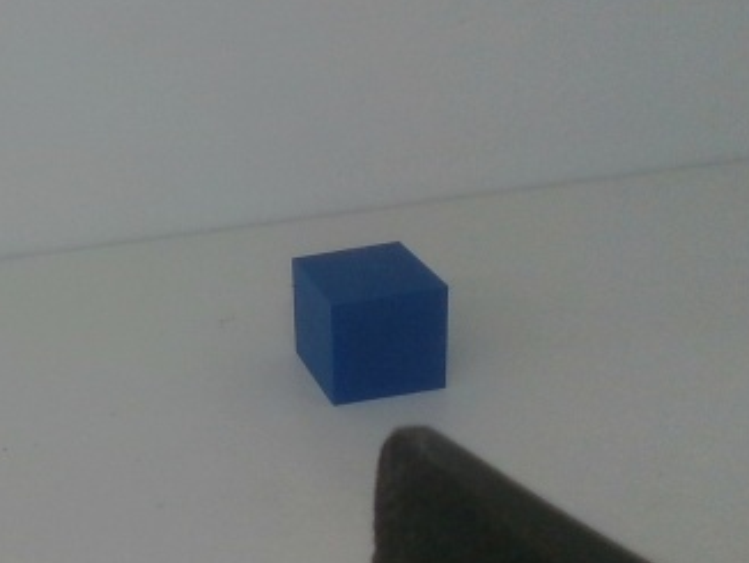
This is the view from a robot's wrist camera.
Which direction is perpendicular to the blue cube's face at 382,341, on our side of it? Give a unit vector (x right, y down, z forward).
[0.37, 0.45, -0.81]

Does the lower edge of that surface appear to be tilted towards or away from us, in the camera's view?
Away.

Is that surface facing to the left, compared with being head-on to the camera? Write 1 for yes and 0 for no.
0

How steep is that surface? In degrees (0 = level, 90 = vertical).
87 degrees.

